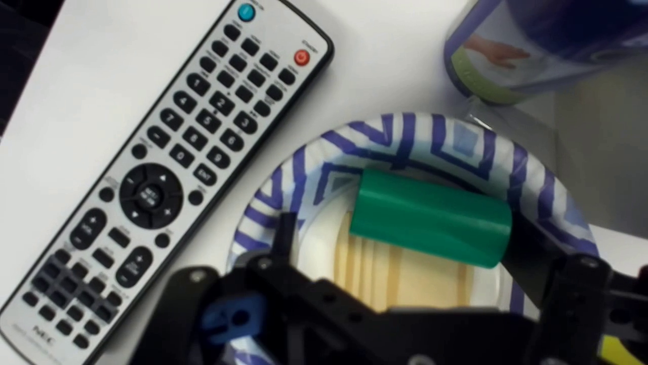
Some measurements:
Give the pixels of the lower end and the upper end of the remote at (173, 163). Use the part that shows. (23, 360) and (294, 4)
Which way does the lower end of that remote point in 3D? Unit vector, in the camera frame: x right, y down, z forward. [-0.62, 0.78, 0.06]
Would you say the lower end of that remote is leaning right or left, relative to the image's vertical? left
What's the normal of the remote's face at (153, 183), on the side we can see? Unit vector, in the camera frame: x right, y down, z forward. [-0.06, 0.04, -1.00]
